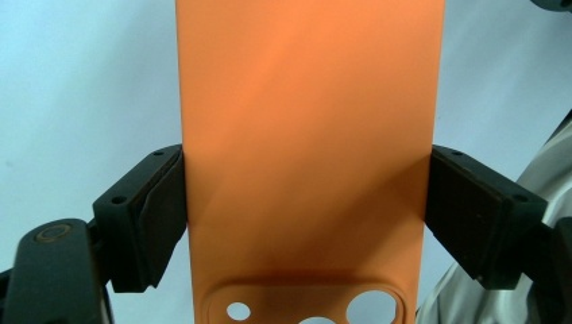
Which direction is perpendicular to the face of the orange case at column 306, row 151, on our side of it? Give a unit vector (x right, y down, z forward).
(0.02, 0.18, -0.98)
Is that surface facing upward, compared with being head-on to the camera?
No
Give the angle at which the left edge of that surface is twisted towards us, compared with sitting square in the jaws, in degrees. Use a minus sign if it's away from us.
1
